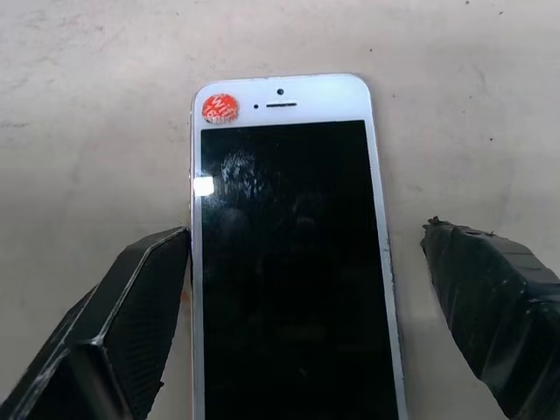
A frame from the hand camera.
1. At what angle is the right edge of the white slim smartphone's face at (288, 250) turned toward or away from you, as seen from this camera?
away by 1 degree
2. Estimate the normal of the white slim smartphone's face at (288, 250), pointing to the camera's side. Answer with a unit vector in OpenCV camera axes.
x=0.00, y=-0.22, z=-0.98
